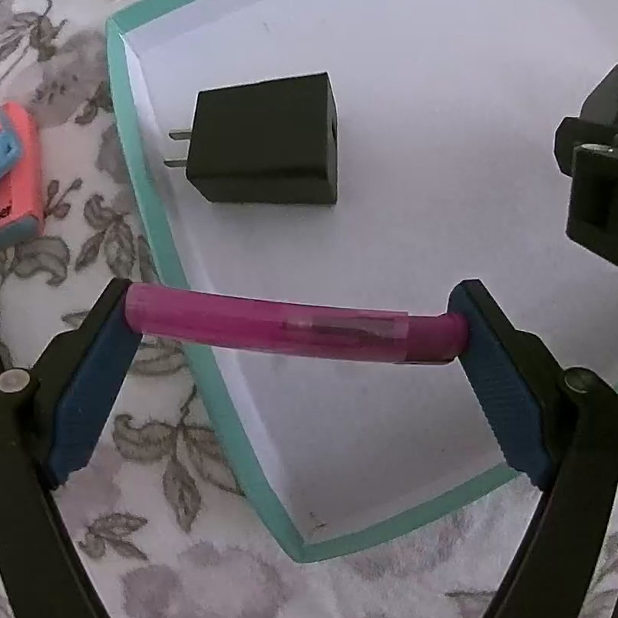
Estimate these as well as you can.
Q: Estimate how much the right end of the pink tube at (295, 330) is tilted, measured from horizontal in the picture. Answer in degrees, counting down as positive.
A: 6
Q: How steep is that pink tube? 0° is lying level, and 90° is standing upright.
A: 8°.
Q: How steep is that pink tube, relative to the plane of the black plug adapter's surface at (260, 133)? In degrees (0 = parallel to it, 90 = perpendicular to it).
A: 13°.
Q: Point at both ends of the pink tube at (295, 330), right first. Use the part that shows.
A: (467, 341) and (124, 304)
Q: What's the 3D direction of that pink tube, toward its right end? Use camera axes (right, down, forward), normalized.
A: x=0.99, y=0.11, z=0.01
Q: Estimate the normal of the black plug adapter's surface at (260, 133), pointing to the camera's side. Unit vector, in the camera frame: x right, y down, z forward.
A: x=-0.20, y=-0.12, z=-0.97
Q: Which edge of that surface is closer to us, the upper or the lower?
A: Lower.
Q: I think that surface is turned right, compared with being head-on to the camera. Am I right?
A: No.
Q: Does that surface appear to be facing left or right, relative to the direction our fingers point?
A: Left.
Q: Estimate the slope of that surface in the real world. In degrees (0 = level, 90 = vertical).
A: 5°.
